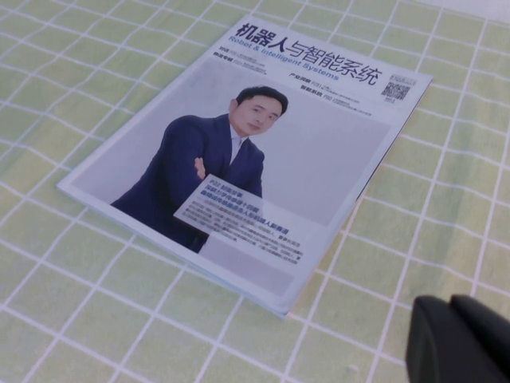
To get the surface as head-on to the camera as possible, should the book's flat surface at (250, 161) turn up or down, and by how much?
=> Turn it down by 41°
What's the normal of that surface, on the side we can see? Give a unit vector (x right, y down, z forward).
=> x=0.01, y=-0.61, z=-0.80
